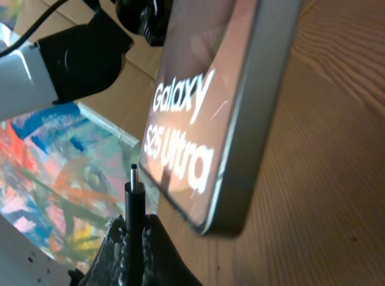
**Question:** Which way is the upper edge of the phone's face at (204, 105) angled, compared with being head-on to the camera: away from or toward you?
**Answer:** away

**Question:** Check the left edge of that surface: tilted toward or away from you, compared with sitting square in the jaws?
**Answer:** away

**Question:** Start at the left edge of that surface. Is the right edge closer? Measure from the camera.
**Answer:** yes

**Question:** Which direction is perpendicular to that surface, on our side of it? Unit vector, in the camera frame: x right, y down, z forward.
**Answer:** (-0.90, -0.20, -0.38)

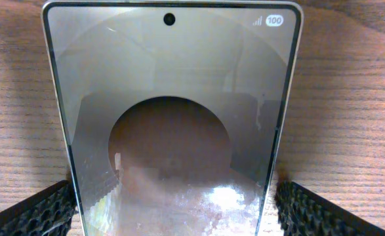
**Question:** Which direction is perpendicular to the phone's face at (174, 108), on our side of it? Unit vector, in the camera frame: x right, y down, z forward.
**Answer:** (0.06, 0.35, -0.94)

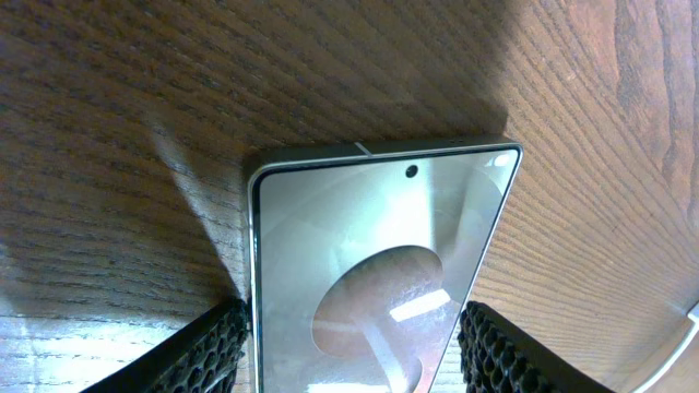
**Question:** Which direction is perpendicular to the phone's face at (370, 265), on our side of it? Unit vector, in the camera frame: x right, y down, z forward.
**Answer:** (0.40, 0.49, -0.77)

